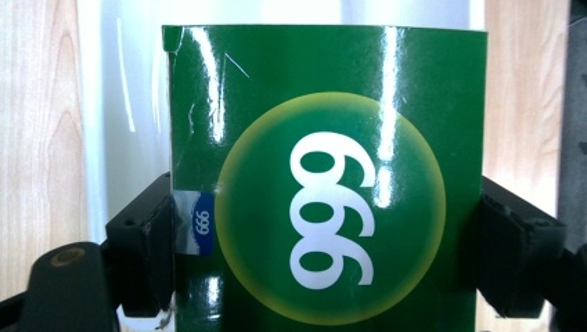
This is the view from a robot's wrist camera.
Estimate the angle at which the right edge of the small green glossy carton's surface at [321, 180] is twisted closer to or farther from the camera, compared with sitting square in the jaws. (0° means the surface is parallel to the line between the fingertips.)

0 degrees

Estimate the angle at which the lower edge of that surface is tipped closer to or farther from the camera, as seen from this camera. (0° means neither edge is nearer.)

8 degrees farther from the camera

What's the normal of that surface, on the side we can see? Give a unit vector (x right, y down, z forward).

(0.00, 0.09, -1.00)

